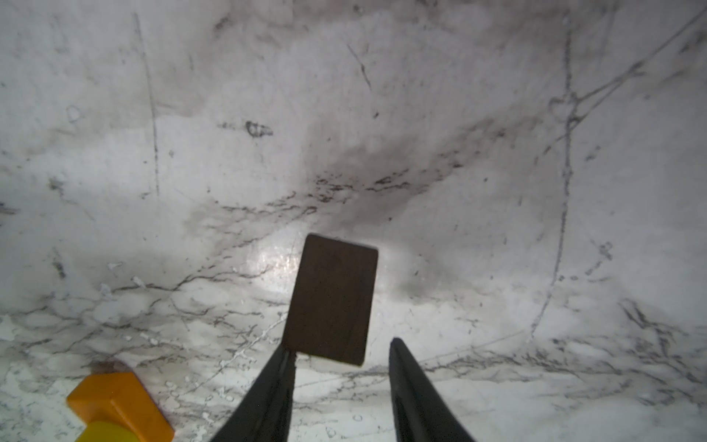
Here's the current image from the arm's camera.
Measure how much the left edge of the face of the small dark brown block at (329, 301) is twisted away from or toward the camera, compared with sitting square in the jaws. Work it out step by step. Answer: Normal (right, down, forward): x=0.08, y=-0.30, z=-0.95
Line between the fingertips: x=1.00, y=0.00, z=0.05
Result: 2 degrees toward
